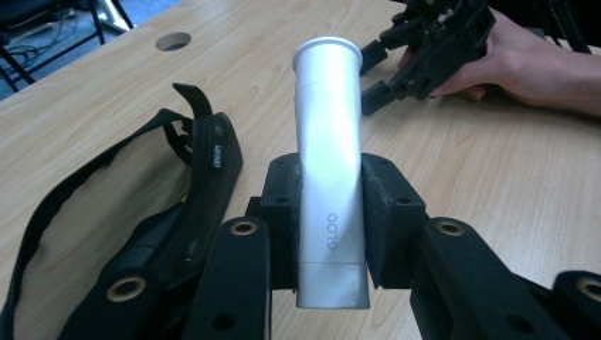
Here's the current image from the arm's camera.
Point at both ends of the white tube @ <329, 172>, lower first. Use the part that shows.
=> <336, 308> and <323, 37>
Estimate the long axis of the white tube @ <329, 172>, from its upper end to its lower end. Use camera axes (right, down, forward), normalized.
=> x=0.01, y=0.94, z=-0.34
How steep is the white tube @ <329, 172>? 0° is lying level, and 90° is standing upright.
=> 17°
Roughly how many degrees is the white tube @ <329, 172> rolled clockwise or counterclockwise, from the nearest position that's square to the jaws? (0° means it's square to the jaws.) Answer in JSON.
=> {"direction": "CCW", "degrees": 1}
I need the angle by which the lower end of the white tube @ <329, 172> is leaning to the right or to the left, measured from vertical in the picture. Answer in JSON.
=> {"direction": "right", "degrees": 3}
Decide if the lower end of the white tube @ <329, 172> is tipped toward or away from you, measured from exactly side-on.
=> toward
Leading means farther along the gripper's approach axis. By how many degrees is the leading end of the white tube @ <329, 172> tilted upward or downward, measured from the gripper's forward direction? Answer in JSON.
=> {"direction": "up", "degrees": 52}
